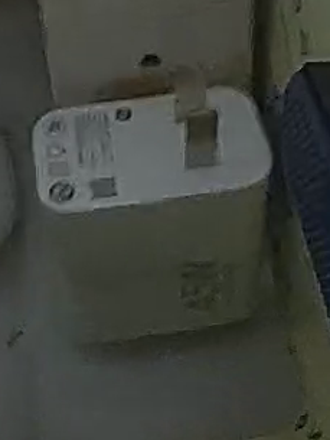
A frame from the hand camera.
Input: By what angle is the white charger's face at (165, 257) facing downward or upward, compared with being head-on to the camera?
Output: Downward by 52 degrees.
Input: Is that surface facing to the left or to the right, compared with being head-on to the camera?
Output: To the right.
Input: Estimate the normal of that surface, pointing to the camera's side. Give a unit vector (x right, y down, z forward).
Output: (0.16, 0.76, -0.64)
